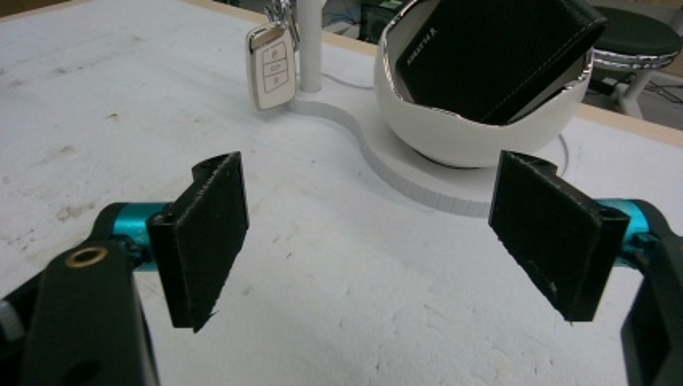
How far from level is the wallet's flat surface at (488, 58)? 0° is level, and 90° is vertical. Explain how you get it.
Normal (right, down, forward): [-0.84, 0.00, -0.54]
Up: [0.03, -0.71, -0.70]
Result: 70 deg.
